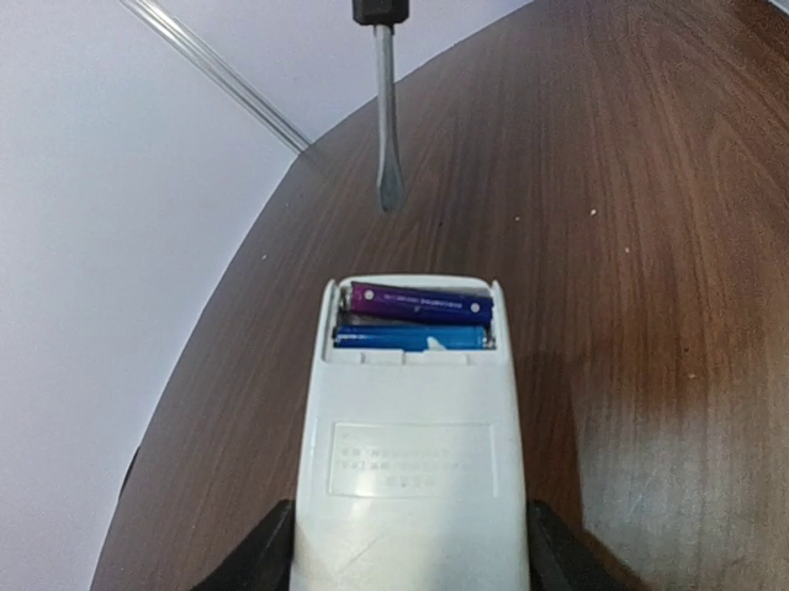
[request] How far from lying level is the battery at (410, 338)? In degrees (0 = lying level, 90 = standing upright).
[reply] 41 deg
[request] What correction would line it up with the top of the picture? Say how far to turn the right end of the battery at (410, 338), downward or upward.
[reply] turn it up by 1 deg
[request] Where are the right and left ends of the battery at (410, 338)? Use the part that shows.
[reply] (486, 339) and (334, 336)
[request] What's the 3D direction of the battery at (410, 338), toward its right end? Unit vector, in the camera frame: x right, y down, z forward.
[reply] (1.00, 0.02, -0.02)
